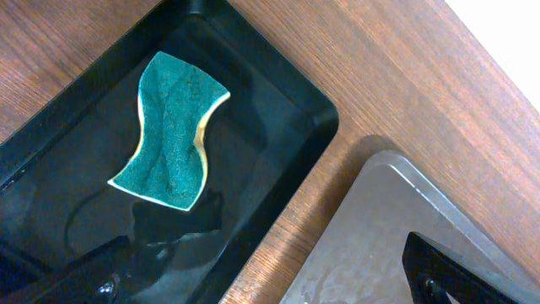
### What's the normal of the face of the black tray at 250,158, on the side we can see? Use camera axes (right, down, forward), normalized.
(0.34, -0.09, -0.94)

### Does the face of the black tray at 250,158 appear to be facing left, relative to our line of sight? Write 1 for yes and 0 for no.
0

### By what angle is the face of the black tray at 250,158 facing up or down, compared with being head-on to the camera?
Up by 4°

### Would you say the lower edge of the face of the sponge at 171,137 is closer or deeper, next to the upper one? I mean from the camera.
Closer

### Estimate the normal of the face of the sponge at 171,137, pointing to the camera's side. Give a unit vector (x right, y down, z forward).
(0.34, -0.09, -0.94)

